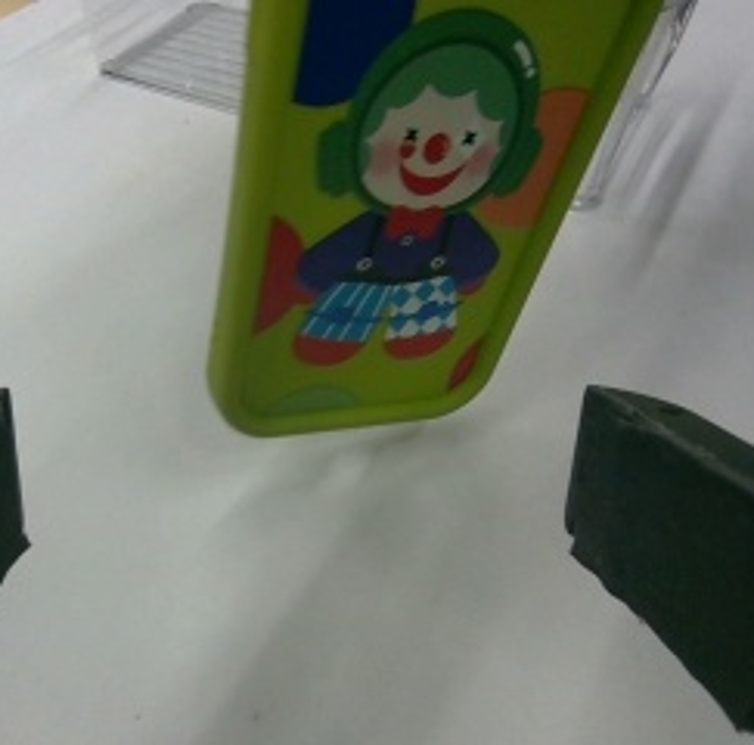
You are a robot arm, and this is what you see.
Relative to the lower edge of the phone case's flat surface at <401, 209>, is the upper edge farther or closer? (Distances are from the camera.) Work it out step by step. Normal (right, down, forward): x=0.38, y=0.61, z=-0.70
Result: closer
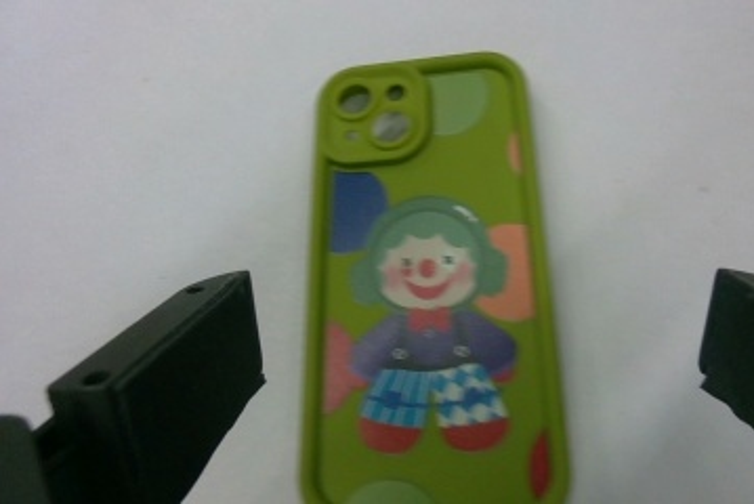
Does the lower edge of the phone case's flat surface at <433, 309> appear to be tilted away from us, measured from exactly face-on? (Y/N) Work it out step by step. Normal (right, down, forward): x=-0.26, y=-0.29, z=-0.92
Result: N
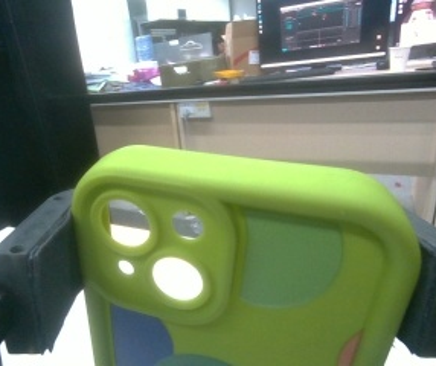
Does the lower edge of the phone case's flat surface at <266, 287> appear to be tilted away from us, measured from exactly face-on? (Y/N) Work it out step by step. Normal (right, down, forward): x=-0.15, y=0.29, z=-0.95
Result: Y
